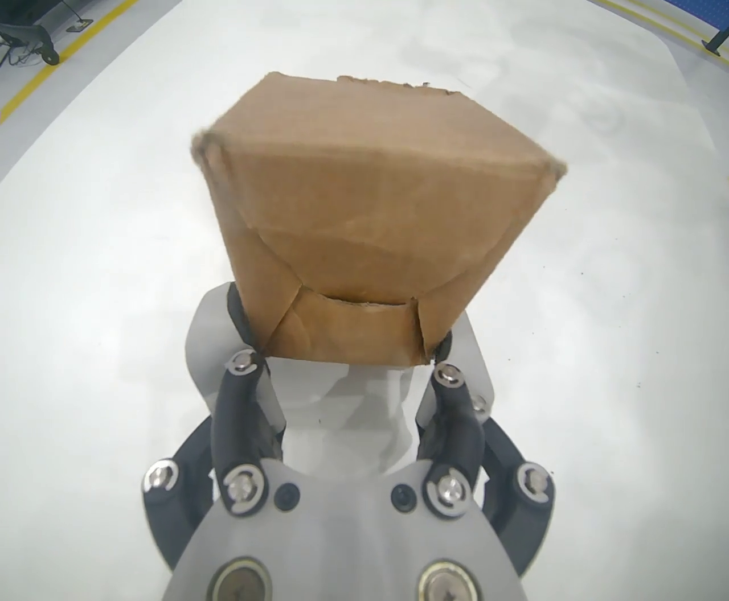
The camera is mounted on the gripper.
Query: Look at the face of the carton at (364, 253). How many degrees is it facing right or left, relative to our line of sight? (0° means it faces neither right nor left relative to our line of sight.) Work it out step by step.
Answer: Normal (right, down, forward): (0.00, 0.75, -0.66)
Result: 0°
